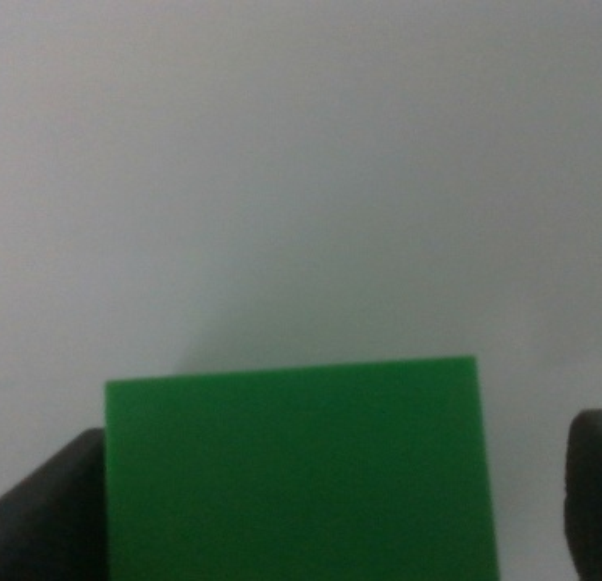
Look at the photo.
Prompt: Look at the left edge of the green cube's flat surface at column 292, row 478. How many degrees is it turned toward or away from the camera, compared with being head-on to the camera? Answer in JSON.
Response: {"direction": "away", "degrees": 1}

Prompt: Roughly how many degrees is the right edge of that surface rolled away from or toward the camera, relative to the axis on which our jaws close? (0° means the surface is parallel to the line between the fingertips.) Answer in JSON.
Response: {"direction": "away", "degrees": 3}

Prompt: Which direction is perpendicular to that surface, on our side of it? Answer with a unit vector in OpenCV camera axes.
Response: (-0.01, -0.21, -0.98)

